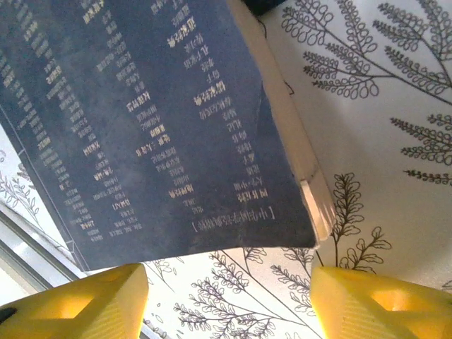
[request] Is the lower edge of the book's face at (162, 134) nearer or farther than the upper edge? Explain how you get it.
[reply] Normal (right, down, forward): x=-0.47, y=0.32, z=-0.82
Result: Farther.
